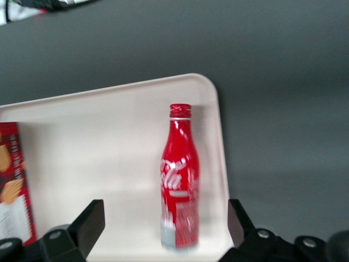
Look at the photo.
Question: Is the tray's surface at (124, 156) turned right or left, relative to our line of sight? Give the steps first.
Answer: Normal (right, down, forward): x=-0.19, y=0.01, z=-0.98
Result: Left.

